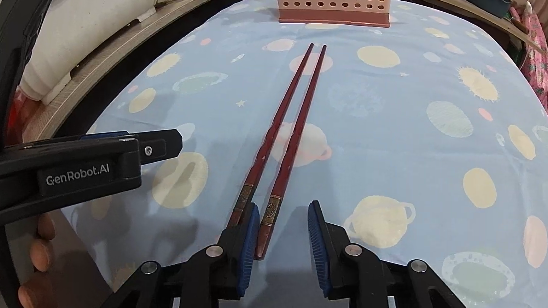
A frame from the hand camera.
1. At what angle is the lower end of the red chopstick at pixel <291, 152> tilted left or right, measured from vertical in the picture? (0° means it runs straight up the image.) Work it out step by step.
Ends: lower <256, 259>; upper <325, 45>
Result: 18° left.
